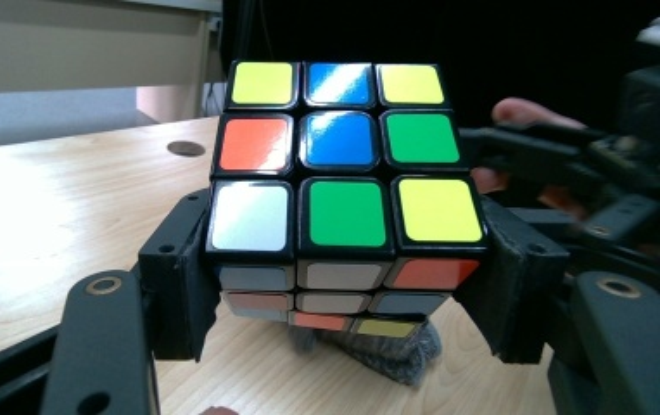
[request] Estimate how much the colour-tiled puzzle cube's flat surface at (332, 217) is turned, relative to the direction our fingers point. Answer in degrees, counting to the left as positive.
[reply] 2
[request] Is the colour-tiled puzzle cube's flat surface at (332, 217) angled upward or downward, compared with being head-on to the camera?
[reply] upward
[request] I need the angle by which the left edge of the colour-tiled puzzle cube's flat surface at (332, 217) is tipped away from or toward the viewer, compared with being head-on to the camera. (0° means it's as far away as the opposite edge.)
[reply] toward the viewer by 4°
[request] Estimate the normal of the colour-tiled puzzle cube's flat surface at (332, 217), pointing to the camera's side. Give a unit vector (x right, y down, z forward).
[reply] x=0.06, y=-0.41, z=-0.91
